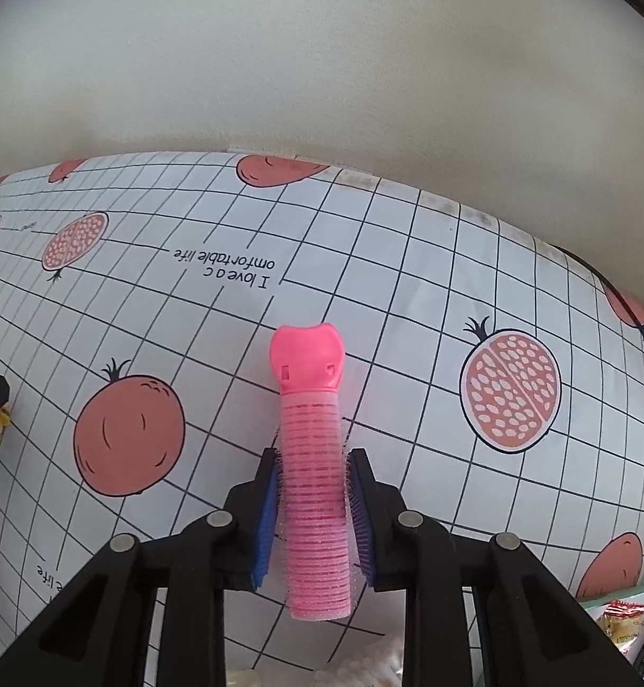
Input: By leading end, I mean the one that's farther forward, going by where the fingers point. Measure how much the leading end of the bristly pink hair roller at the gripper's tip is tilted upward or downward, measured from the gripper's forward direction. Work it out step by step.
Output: Ends: upper 304,324; lower 320,620
Axis, lower to upper (right, down, forward): x=-0.06, y=-0.93, z=0.35
Fingers: x=-0.04, y=-0.17, z=0.98
Result: up by 60°
